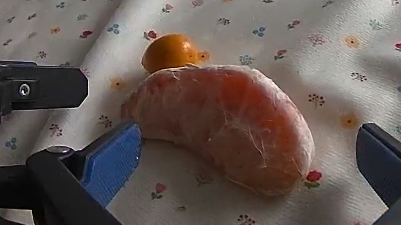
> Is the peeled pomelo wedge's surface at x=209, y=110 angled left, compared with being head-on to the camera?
yes
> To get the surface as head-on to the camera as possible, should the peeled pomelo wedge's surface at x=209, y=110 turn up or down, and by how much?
turn it 26 deg down
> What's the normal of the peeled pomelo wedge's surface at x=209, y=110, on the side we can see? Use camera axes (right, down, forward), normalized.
(-0.41, -0.40, -0.82)
